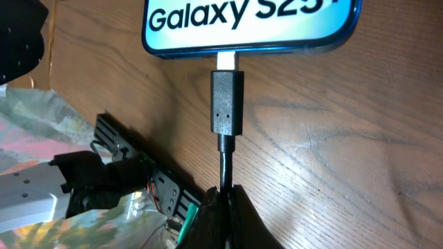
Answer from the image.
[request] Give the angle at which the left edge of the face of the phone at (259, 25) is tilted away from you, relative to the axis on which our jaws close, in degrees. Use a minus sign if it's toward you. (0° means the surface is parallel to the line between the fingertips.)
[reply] 22
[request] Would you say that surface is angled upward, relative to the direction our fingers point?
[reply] yes
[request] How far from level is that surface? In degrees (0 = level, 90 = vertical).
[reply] 13 degrees
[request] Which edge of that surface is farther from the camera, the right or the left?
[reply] left
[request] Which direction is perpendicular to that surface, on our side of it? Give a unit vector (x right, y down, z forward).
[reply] x=-0.38, y=0.10, z=-0.92
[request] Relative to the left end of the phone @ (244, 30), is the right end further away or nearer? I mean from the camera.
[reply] nearer
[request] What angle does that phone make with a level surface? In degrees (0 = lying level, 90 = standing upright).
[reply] 13 degrees
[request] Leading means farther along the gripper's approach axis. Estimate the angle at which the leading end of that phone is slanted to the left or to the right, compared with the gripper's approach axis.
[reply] 67 degrees left
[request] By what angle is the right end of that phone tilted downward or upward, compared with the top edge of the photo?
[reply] 0 degrees
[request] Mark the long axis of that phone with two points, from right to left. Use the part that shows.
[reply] (356, 31) and (140, 31)
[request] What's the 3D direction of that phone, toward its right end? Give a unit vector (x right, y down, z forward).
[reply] x=0.92, y=0.15, z=-0.36
